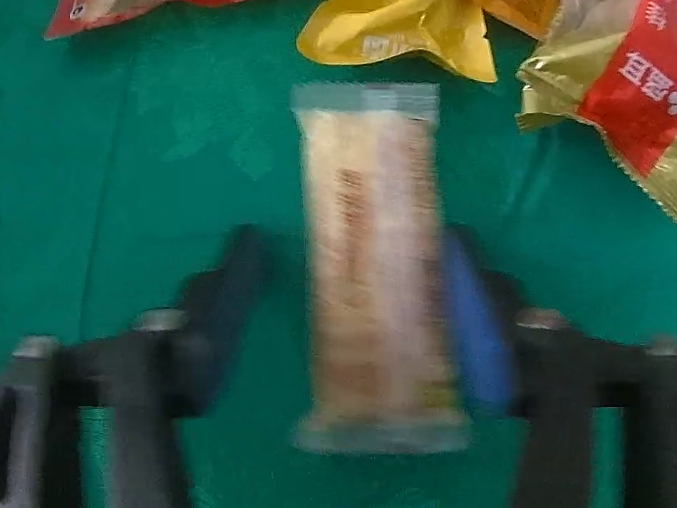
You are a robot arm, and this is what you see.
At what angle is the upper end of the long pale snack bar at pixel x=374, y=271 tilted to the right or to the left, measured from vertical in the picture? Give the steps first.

Ends: upper x=363, y=80; lower x=384, y=458
Result: 3° left

